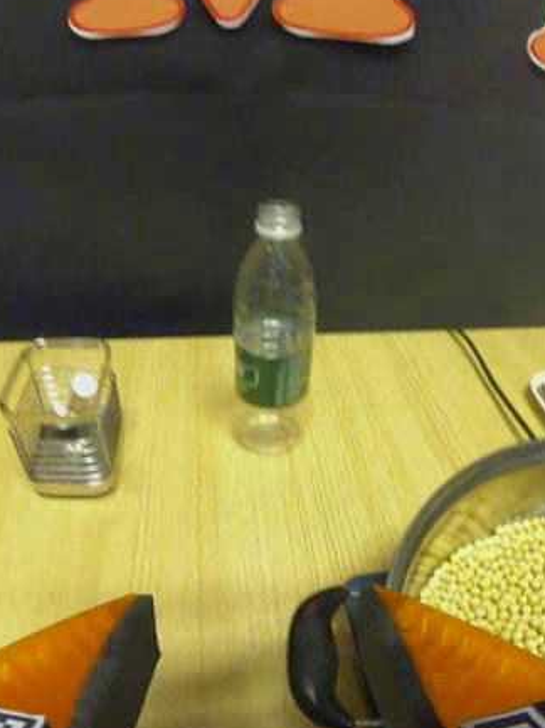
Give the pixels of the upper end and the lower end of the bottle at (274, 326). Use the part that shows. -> (280, 200) and (268, 451)
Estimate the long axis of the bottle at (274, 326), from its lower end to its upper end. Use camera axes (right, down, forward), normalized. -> (0.04, -0.89, -0.45)
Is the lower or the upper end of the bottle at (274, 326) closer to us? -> the upper end
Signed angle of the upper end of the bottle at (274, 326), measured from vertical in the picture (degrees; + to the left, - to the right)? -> -3
